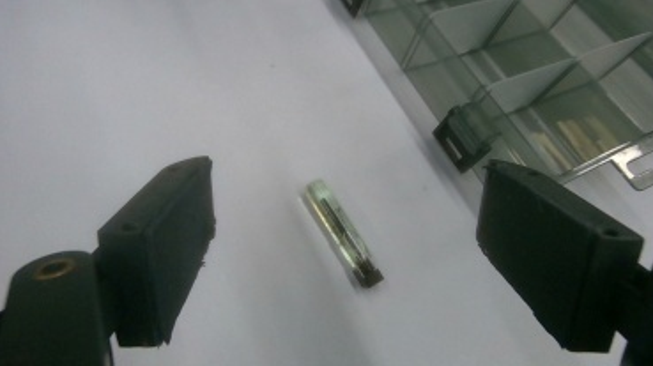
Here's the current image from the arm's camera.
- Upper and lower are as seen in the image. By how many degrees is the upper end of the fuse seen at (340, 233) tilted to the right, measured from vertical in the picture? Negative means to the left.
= -32
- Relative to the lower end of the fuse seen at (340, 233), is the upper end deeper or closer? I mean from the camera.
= deeper
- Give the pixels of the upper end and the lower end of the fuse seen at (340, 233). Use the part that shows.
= (309, 183) and (373, 286)
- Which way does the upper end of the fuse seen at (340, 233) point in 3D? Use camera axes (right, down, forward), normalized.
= x=-0.51, y=-0.80, z=0.30
